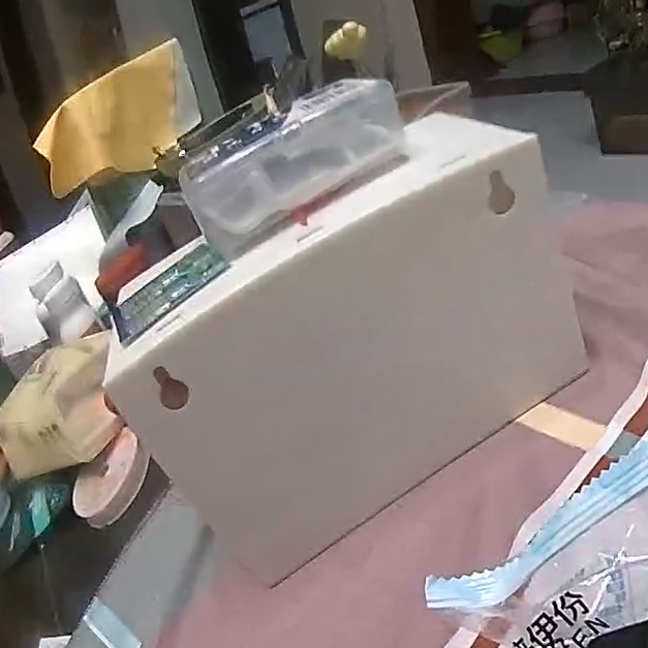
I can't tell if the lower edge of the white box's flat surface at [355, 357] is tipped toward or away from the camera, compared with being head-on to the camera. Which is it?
Away
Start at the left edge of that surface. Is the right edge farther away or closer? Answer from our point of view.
Farther away
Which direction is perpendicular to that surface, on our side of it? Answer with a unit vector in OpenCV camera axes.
[0.25, 0.36, -0.90]
